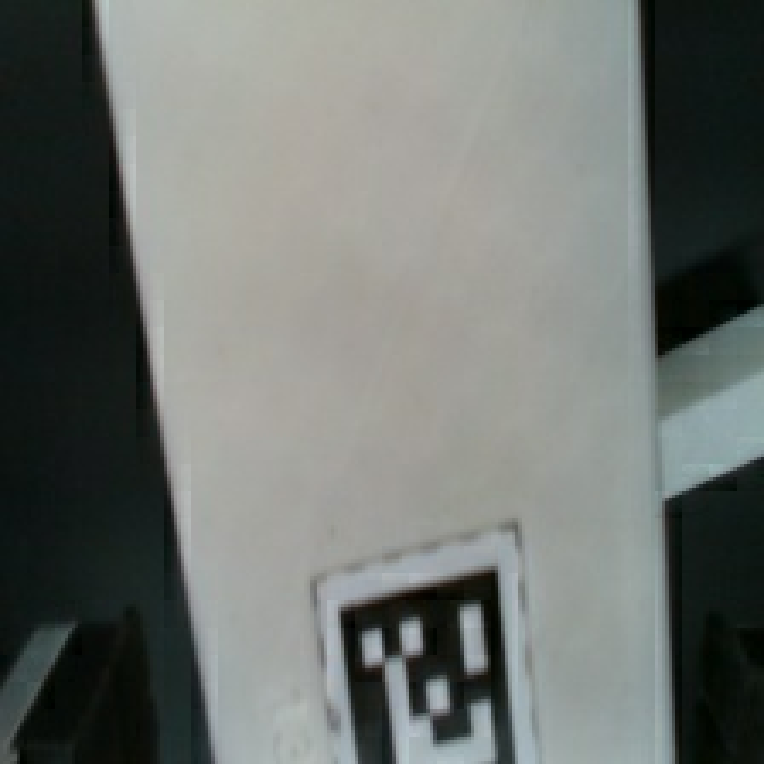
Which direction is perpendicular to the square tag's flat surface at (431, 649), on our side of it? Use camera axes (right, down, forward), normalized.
[-0.09, 0.35, -0.93]
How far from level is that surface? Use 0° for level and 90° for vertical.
3°.
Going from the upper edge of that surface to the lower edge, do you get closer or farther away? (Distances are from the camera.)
Farther away.
